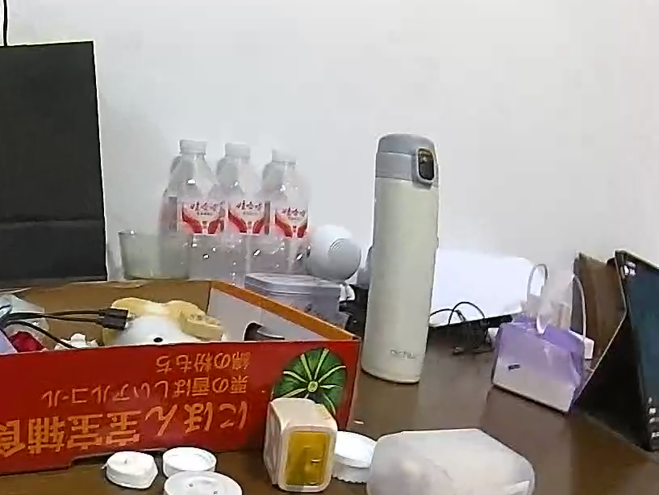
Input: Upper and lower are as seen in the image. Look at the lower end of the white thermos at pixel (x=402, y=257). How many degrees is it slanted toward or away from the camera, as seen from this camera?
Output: 3 deg away
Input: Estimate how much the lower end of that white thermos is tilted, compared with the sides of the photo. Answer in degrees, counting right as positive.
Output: -5
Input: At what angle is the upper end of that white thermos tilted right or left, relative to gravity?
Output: 1 deg right
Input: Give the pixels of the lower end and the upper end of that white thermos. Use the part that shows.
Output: (x=386, y=381) and (x=407, y=133)
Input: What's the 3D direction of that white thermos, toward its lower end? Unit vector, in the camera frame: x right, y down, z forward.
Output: (-0.11, 0.99, 0.06)
